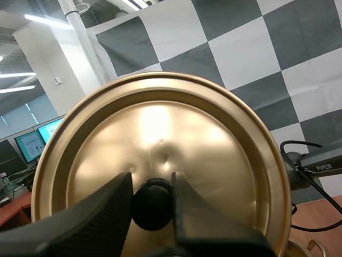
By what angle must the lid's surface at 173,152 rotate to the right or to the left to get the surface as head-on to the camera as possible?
turn it 4 deg to the right
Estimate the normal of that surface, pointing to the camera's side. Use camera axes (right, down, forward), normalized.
[-0.08, -0.15, -0.99]
